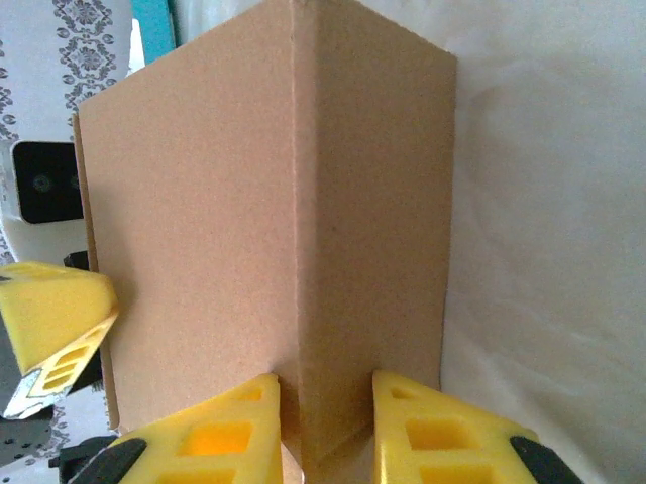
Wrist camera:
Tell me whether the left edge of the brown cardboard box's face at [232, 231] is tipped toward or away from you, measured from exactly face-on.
away
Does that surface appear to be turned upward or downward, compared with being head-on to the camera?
down
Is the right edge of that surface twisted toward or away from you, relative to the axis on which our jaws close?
toward
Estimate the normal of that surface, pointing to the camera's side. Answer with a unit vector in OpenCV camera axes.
[-0.71, 0.12, -0.70]
